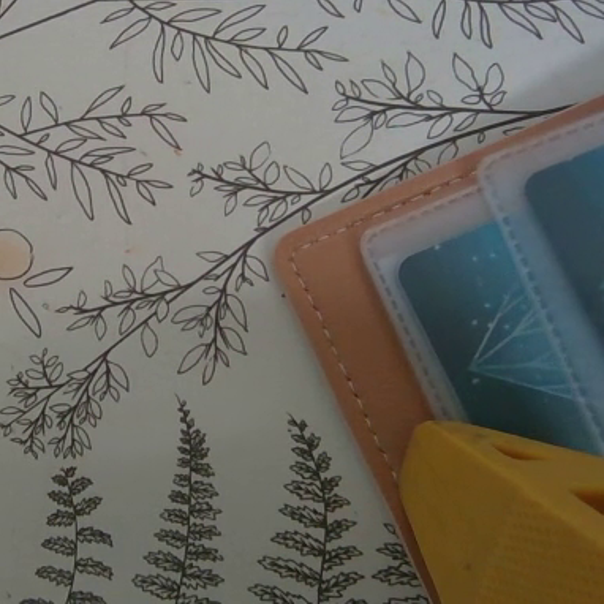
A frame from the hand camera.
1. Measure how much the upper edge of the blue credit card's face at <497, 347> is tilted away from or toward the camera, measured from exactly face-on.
Toward by 3 deg.
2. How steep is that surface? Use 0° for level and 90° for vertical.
8 deg.
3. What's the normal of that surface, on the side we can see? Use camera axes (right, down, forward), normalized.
x=0.01, y=0.00, z=-1.00
